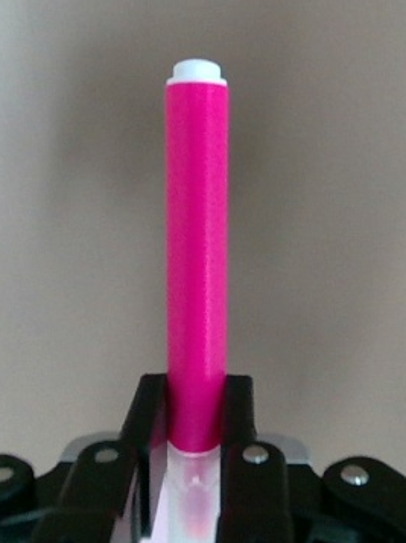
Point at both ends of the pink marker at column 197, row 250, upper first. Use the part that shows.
column 198, row 60 and column 196, row 452
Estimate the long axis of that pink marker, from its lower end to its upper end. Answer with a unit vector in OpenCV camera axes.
x=0.00, y=-0.99, z=-0.16
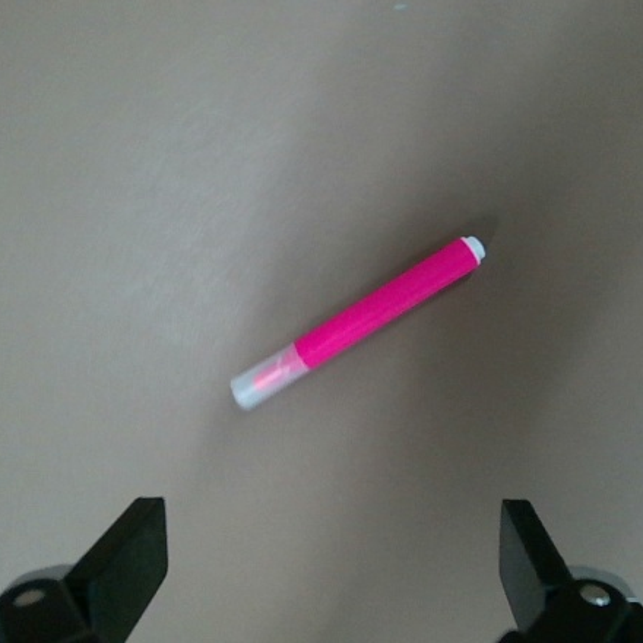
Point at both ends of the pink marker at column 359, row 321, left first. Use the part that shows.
column 233, row 399 and column 483, row 244
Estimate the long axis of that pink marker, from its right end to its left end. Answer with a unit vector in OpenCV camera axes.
x=-0.84, y=0.52, z=0.15
